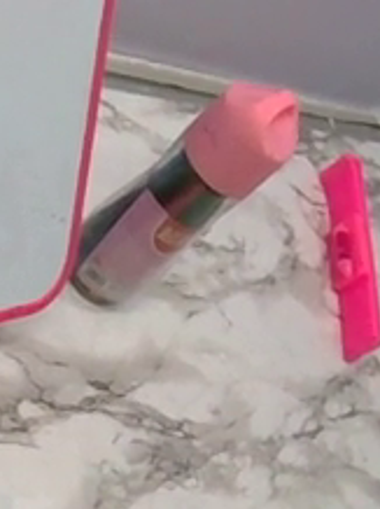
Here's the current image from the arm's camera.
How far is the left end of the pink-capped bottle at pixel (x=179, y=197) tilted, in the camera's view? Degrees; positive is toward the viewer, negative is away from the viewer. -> -30
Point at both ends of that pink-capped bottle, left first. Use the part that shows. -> (x=77, y=290) and (x=292, y=94)
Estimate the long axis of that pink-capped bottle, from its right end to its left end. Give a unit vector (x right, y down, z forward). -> (-0.67, 0.55, 0.51)
